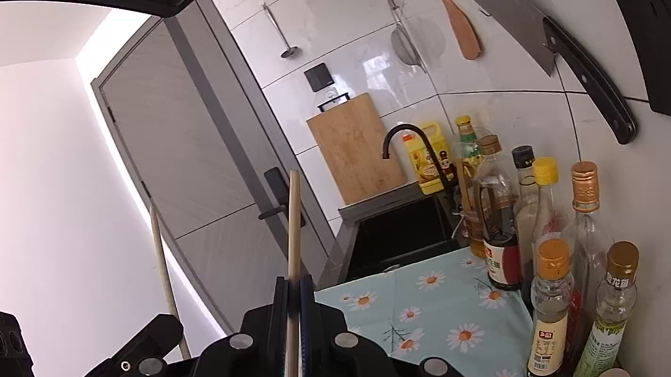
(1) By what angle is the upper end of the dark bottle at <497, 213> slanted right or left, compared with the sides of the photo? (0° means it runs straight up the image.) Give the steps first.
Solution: Ends: upper <482, 136>; lower <502, 291>
Result: 7 degrees left
